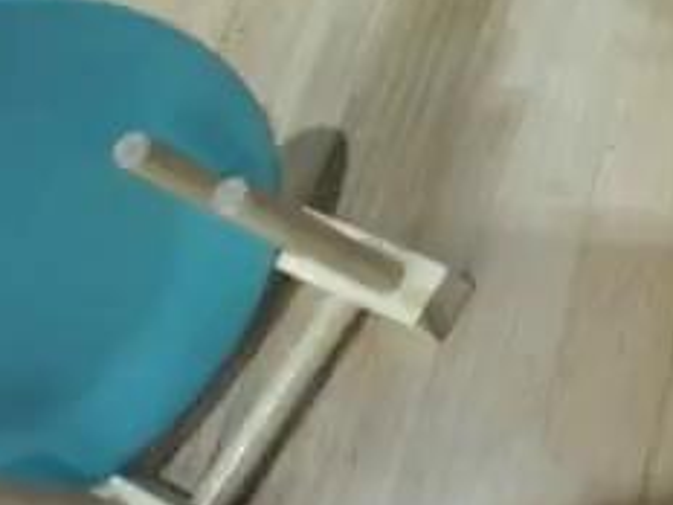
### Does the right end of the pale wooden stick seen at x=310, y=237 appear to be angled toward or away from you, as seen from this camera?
away

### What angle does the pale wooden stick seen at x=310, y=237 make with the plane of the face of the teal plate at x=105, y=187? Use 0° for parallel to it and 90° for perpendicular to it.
9 degrees

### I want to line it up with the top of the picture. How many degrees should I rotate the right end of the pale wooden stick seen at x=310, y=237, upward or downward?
turn it up by 26 degrees

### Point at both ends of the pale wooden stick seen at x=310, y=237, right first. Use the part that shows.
x=400, y=282 and x=214, y=189

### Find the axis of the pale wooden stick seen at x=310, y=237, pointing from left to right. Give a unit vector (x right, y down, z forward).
(0.52, 0.31, 0.80)

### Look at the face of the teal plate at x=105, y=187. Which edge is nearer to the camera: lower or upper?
upper

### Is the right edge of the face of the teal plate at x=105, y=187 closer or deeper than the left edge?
deeper

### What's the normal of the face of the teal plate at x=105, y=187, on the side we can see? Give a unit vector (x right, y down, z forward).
(0.56, 0.40, -0.73)

